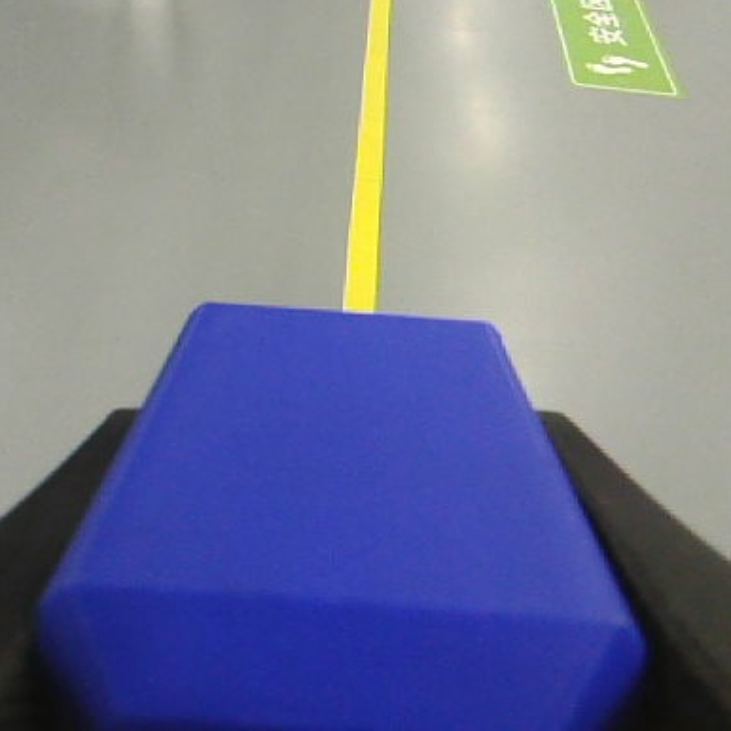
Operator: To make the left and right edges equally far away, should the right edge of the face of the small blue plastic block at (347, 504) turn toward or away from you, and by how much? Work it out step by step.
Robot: Normal (right, down, forward): (0.09, -0.88, -0.47)
Result: turn it toward me by 8°
